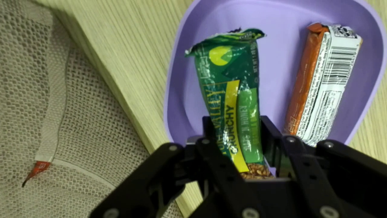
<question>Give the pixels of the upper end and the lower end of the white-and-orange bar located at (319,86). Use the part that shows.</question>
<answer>(337,24) and (302,142)</answer>
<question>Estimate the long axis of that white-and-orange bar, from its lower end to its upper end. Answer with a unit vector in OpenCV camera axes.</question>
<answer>x=0.09, y=-0.93, z=-0.35</answer>
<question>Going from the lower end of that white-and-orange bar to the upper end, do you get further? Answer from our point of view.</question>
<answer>No</answer>
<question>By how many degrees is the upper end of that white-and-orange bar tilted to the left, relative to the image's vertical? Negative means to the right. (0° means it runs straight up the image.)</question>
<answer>-16</answer>
